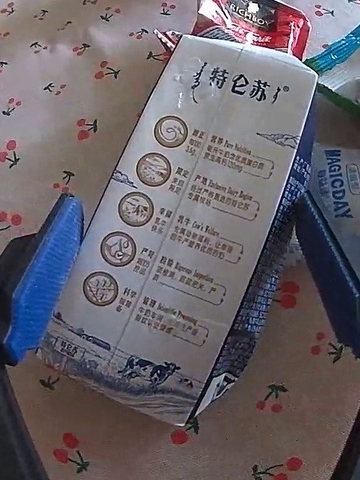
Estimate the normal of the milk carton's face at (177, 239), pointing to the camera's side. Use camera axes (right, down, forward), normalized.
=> [-0.16, -0.10, -0.98]
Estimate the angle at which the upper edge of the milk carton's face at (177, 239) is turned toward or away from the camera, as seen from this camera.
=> away by 6°
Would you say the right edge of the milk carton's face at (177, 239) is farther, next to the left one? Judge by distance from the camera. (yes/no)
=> no
